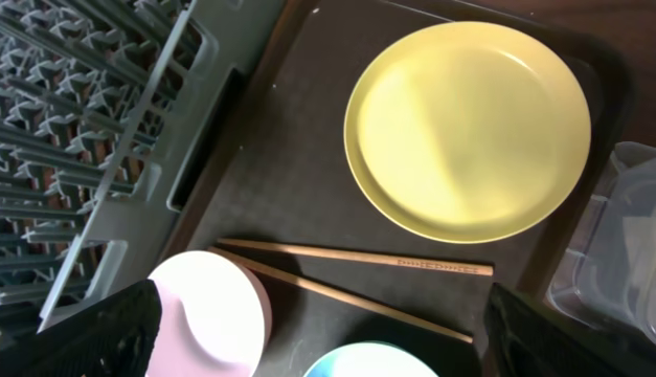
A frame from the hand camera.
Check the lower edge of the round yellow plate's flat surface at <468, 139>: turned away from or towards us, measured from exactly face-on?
Towards us
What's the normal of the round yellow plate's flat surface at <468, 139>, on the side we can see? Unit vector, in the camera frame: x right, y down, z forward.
[-0.22, -0.16, -0.96]
